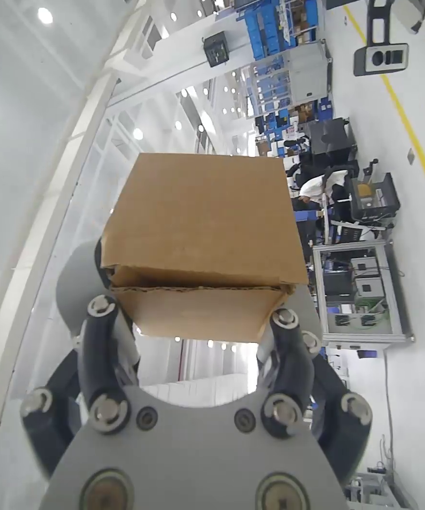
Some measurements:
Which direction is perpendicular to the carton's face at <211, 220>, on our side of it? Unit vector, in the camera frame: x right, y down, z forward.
[0.09, -0.60, -0.80]

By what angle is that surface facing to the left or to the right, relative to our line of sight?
to the right by 7 degrees

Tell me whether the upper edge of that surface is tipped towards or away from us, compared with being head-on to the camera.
away from us

